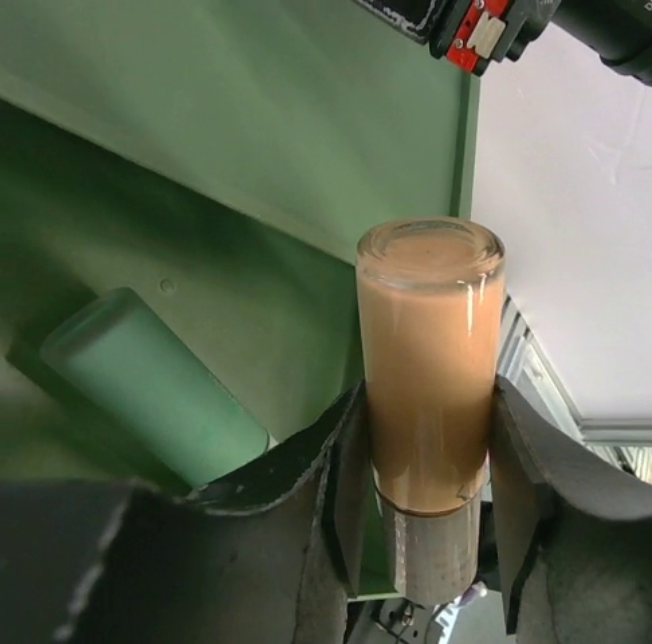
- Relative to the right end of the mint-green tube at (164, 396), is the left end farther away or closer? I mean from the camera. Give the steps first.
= Ends: left (70, 317); right (250, 467)
Axis, right to left (right, down, forward): (-0.61, -0.70, -0.36)
Result: closer
